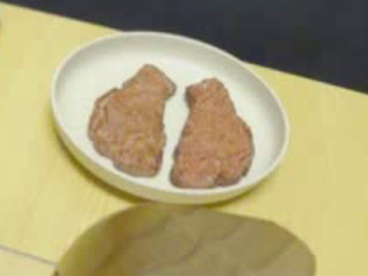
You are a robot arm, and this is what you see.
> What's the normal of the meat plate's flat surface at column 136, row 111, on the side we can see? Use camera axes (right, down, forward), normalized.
[0.21, -0.70, -0.69]
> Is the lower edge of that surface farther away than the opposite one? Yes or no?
no
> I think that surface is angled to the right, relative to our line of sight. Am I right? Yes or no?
yes
